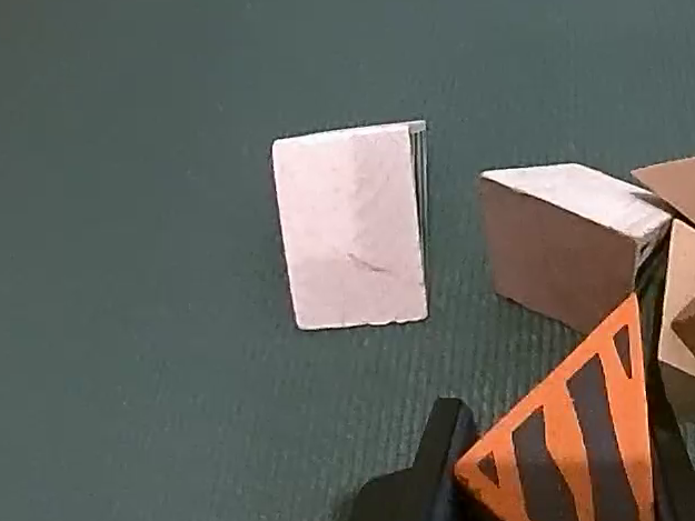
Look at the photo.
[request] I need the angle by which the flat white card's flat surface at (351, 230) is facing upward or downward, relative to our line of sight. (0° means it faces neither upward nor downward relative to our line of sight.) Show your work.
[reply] Normal (right, down, forward): x=-0.20, y=0.22, z=-0.96
Result: 10 degrees downward.
